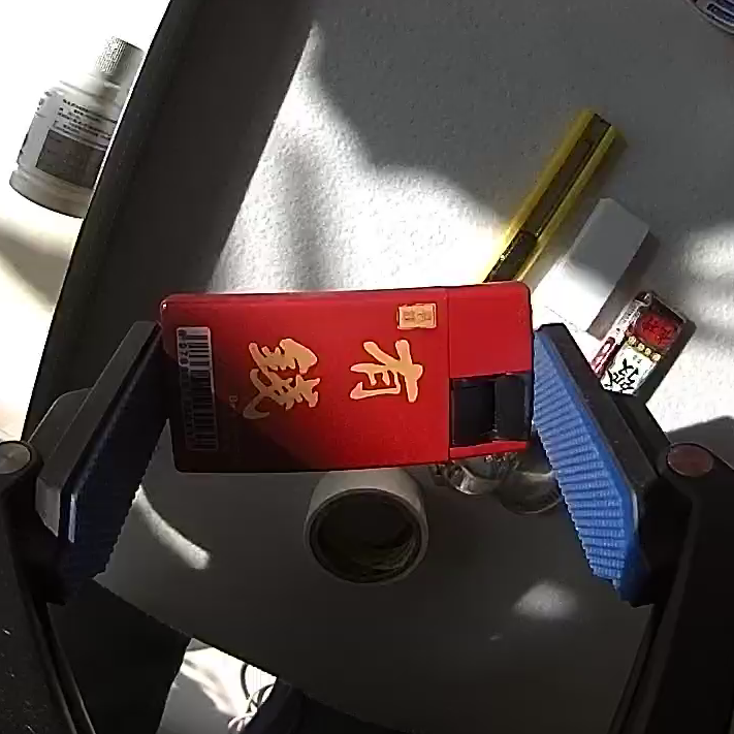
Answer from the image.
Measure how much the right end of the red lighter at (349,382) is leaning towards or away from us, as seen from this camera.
1° away from us
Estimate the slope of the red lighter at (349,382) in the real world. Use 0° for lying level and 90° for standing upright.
5°
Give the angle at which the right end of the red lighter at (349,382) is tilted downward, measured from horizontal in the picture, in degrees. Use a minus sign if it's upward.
-3
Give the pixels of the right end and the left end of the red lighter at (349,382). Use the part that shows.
(535,366) and (162,386)
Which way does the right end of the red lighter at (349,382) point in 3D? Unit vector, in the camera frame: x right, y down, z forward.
(1.00, -0.06, 0.05)
